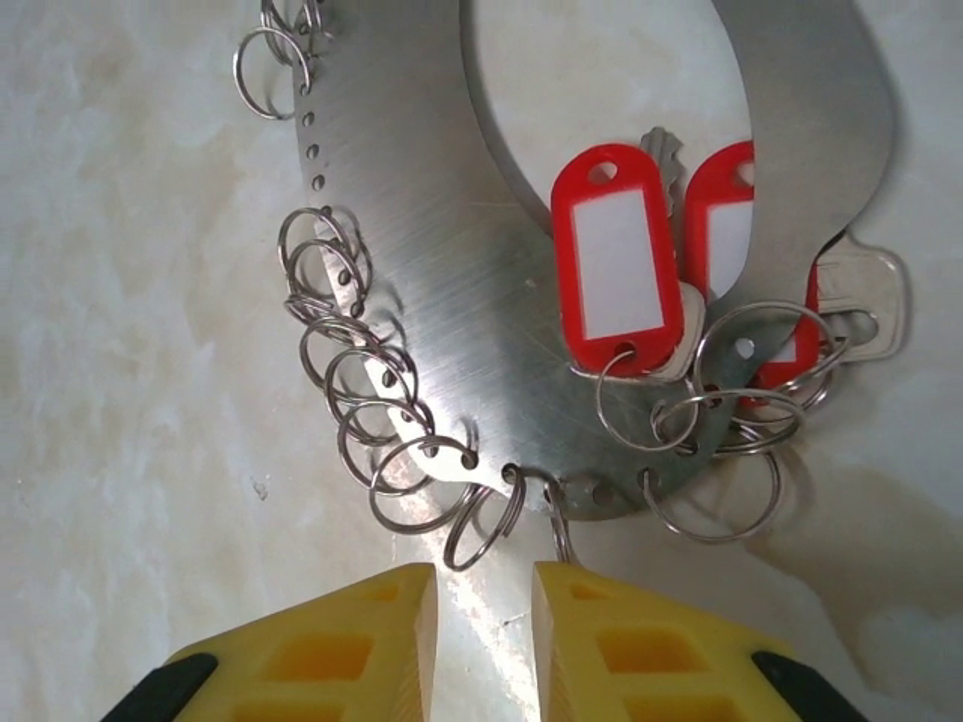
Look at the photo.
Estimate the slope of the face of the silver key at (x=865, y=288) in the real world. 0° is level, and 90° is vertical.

1°.

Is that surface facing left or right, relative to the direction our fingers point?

Left.

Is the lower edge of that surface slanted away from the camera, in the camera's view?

No.

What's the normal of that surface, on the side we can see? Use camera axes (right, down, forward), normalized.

x=-0.42, y=-0.12, z=-0.90

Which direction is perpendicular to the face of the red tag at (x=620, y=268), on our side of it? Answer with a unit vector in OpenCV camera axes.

x=-0.41, y=-0.19, z=-0.89

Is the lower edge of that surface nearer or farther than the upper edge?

Nearer.

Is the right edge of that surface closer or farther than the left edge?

Closer.

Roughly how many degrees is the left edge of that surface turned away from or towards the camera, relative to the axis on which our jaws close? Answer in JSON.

{"direction": "away", "degrees": 24}

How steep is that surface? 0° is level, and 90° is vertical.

4°.

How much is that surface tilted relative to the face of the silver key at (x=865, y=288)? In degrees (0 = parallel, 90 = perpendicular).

4°.

